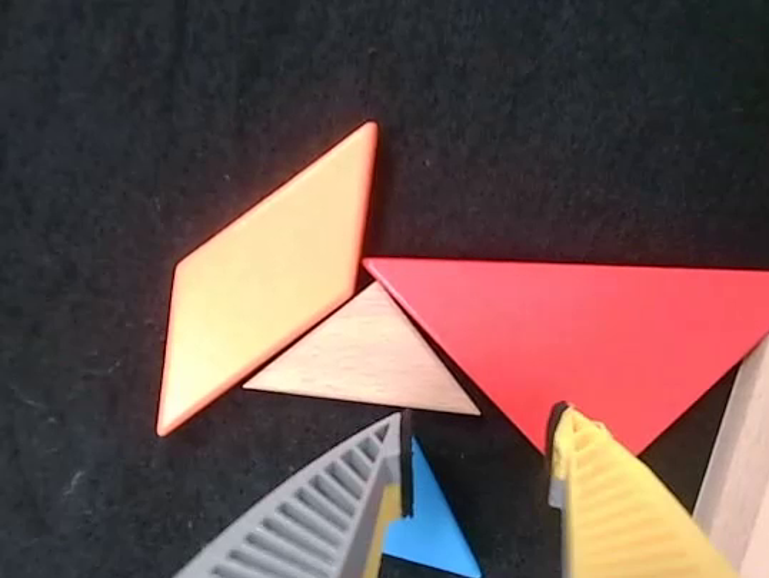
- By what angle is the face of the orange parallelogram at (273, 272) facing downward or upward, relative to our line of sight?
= 3 deg upward
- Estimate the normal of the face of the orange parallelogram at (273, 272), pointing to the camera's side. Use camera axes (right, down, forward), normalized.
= [-0.03, -0.03, -1.00]
